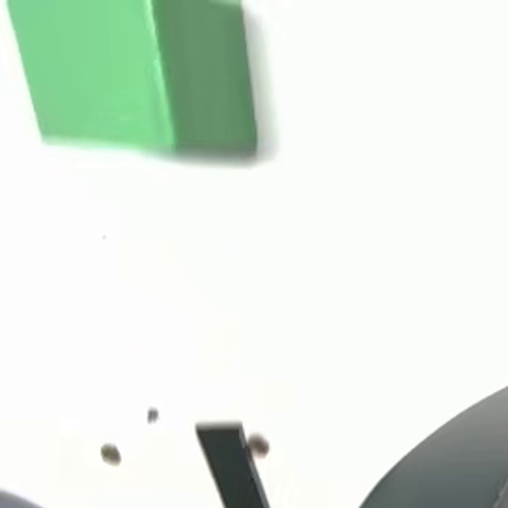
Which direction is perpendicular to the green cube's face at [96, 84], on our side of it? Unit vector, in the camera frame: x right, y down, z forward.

[-0.49, 0.20, -0.85]

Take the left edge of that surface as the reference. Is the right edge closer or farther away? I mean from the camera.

Closer

